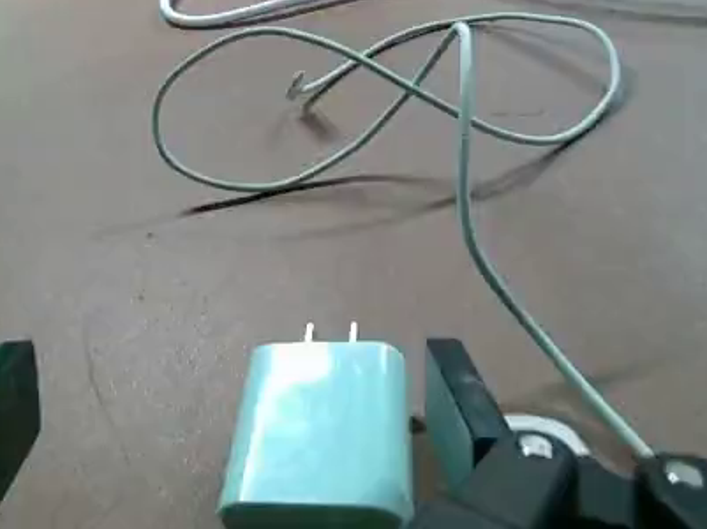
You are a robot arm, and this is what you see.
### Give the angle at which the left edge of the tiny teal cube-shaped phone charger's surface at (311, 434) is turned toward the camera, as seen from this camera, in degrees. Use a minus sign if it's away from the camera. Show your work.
Normal (right, down, forward): (-0.12, -0.66, -0.74)
Result: -10

